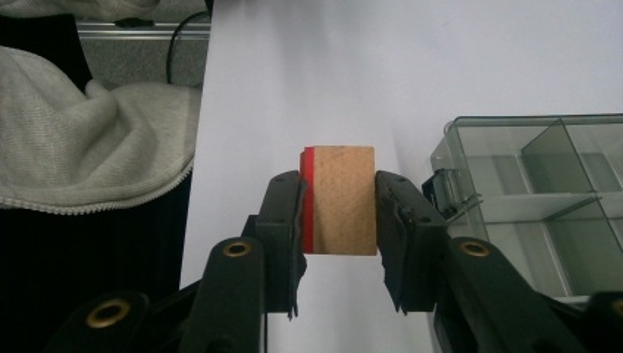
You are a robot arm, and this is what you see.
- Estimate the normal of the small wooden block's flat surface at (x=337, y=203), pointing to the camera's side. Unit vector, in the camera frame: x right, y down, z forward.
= (-0.04, -0.11, -0.99)
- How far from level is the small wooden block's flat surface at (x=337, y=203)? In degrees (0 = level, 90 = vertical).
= 20°
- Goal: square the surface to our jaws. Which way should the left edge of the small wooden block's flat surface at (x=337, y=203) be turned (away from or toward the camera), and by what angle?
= Turn it toward the camera by 3°
